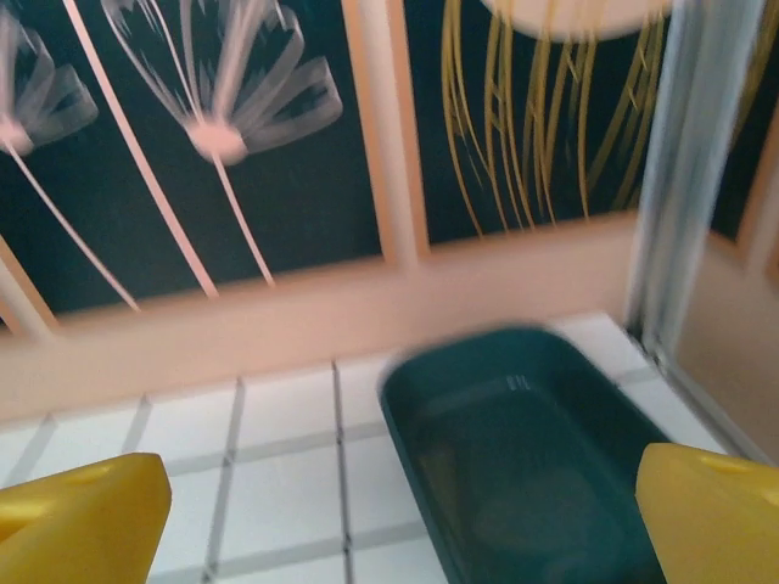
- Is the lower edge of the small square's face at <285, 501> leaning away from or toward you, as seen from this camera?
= Toward me.
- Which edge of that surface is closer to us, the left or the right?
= The right edge.
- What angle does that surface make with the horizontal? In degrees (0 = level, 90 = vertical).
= 0°.
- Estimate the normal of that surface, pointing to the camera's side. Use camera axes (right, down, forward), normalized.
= (-0.13, -0.82, -0.55)
